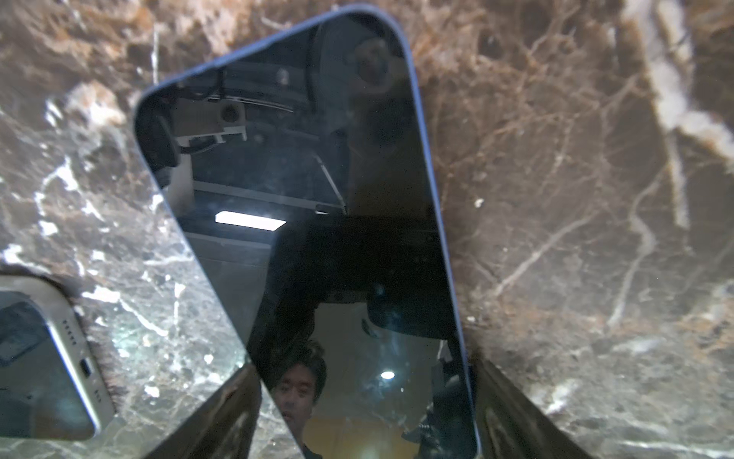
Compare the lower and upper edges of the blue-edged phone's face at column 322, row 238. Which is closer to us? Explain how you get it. Normal (right, down, forward): [-0.05, 0.33, -0.94]
Result: Upper.
